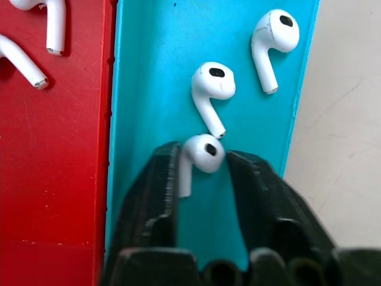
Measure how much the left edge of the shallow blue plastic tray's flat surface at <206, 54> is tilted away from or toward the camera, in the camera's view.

7 deg toward the camera

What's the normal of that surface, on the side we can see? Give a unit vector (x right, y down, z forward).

[0.05, 0.08, -1.00]

